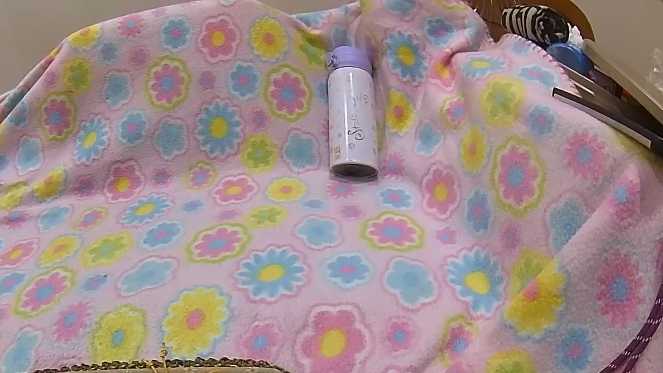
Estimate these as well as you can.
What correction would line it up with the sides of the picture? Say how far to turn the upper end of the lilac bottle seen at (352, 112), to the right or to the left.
turn it 1° right
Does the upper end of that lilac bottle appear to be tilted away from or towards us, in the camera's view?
away
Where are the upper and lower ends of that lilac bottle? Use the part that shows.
(349, 45) and (352, 180)
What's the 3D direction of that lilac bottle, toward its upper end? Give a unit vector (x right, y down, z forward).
[0.05, -0.95, 0.31]
